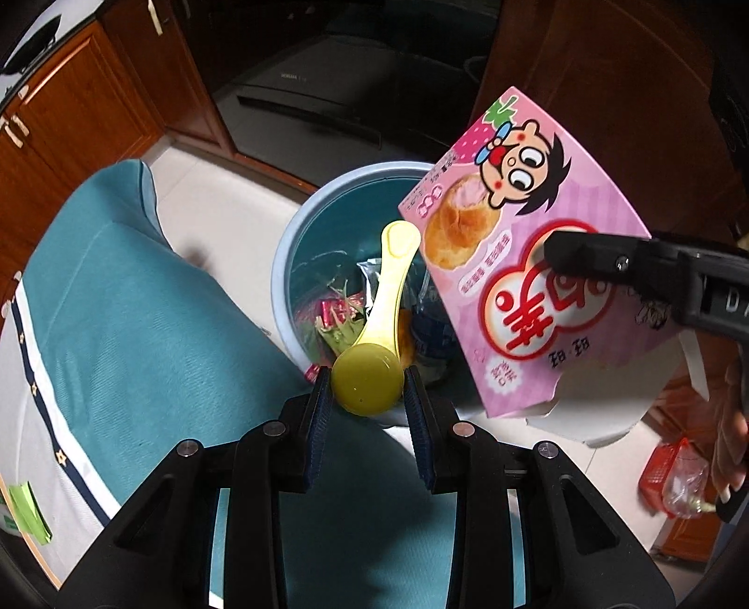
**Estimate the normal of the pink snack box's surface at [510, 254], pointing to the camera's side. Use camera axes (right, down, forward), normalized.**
x=-0.79, y=0.00, z=-0.61

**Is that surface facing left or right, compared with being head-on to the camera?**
left

